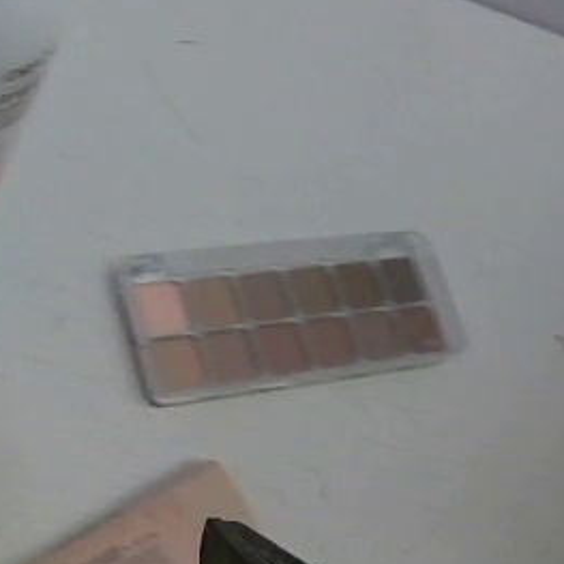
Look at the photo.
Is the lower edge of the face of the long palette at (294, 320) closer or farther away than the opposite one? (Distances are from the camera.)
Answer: Closer.
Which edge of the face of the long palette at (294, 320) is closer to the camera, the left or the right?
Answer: The left edge.
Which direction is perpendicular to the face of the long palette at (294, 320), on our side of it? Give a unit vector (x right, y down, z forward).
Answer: (0.50, -0.44, -0.74)
